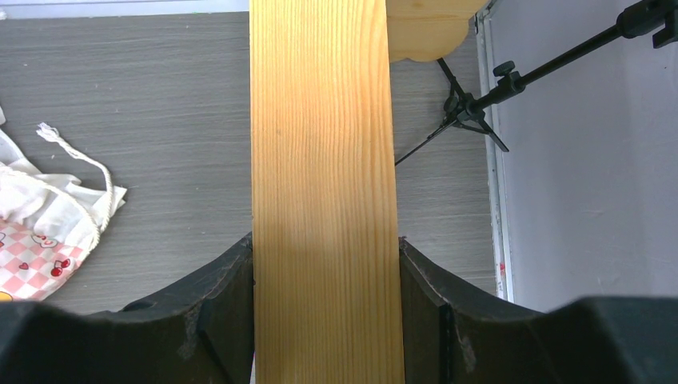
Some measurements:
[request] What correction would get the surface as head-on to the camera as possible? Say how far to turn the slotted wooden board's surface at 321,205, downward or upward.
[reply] Turn it 5° down
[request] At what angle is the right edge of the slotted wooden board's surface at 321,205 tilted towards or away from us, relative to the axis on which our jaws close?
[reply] 0°
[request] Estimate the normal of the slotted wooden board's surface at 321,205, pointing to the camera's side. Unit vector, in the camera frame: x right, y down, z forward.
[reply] [0.01, -0.13, -0.99]
